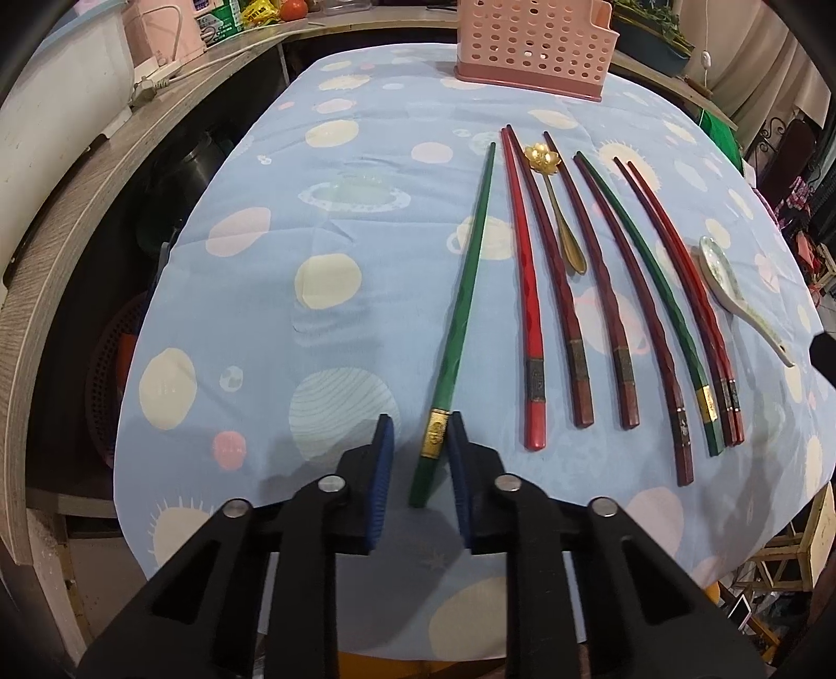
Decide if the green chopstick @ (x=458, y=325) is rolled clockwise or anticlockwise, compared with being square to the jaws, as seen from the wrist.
clockwise
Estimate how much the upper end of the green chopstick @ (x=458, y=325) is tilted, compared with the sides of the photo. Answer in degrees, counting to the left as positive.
-12
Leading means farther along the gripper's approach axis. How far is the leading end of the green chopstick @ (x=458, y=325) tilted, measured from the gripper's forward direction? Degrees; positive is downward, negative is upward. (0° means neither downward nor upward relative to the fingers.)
-50
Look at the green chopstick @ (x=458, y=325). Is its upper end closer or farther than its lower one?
farther
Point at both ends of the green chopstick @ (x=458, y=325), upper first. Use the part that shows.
(x=492, y=142) and (x=415, y=507)
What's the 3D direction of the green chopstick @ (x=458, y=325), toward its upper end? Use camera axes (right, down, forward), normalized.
[0.24, -0.89, 0.40]
